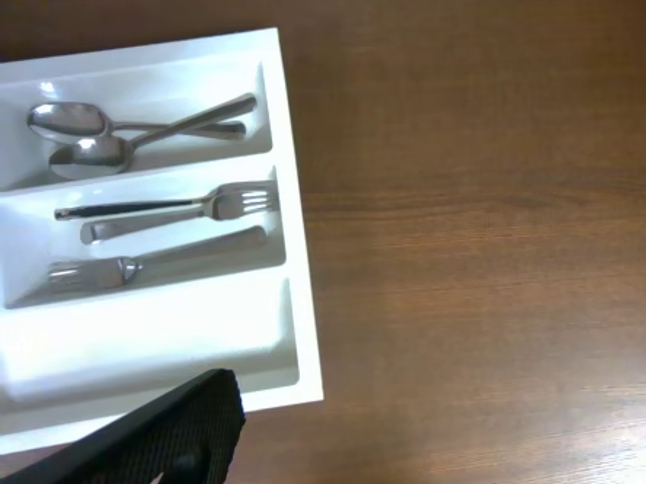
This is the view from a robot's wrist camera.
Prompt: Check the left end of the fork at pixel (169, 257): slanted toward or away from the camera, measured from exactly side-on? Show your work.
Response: Ends: left (50, 286); right (266, 233)
Axis, right to left (right, down, forward): x=-0.95, y=0.24, z=0.22
Result: Away from the camera

